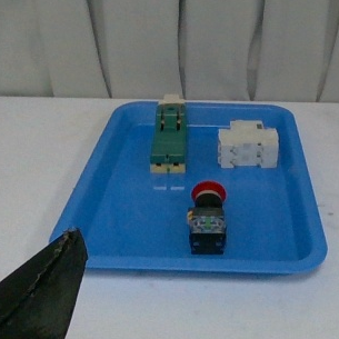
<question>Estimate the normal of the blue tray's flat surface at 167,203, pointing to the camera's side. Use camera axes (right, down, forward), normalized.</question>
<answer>x=-0.05, y=-0.82, z=-0.57</answer>
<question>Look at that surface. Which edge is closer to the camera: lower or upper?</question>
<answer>the lower edge</answer>
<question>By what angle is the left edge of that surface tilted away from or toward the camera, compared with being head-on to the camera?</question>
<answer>5 degrees away from the camera</answer>
